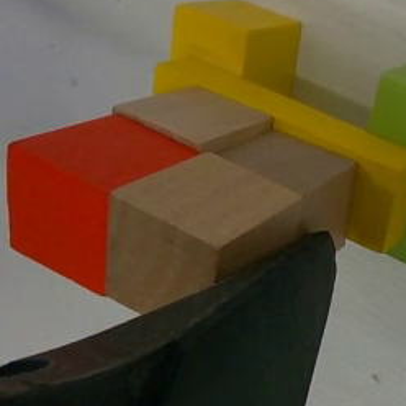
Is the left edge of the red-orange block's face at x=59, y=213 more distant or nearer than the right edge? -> more distant
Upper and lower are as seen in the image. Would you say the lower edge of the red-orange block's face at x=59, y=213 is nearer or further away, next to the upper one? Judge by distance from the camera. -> further away
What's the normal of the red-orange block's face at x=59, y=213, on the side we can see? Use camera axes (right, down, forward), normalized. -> (-0.68, 0.29, -0.67)
